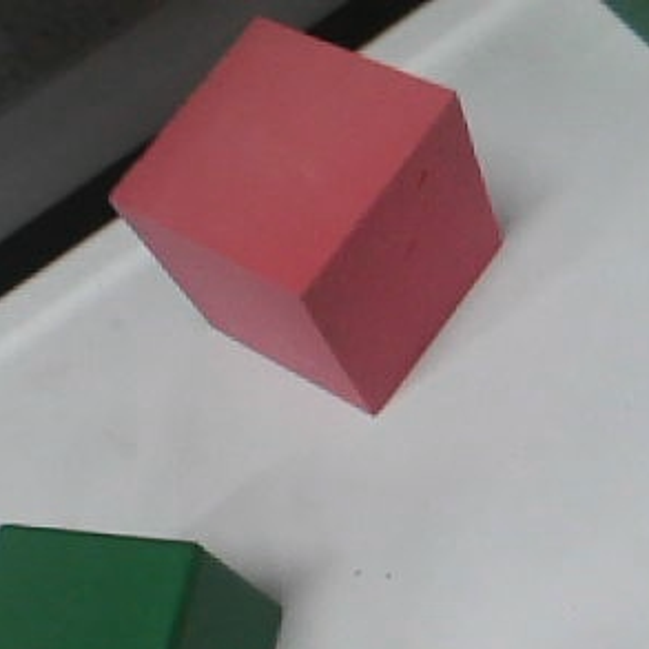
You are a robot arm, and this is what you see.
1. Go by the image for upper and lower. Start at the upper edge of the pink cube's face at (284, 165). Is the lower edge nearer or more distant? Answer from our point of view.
nearer
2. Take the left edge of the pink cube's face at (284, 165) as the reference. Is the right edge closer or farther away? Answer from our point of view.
closer
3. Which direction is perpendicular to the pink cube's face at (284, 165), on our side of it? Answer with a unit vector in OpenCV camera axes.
(-0.32, -0.48, -0.81)
